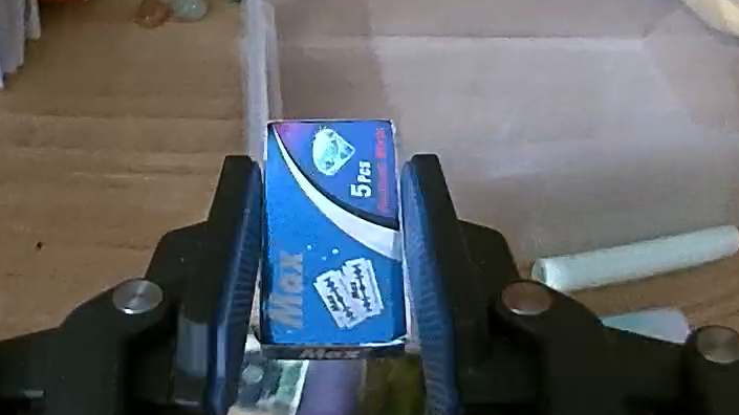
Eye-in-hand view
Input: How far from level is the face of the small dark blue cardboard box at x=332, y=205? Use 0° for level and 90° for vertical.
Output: 14 degrees.
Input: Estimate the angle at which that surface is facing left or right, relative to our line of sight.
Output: Right by 4 degrees.
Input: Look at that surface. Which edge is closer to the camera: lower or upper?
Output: Lower.
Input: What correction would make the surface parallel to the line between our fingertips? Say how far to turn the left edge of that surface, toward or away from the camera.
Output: Turn it away from the camera by 3 degrees.
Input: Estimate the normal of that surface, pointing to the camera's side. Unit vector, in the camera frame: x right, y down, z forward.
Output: (0.11, -0.38, -0.92)
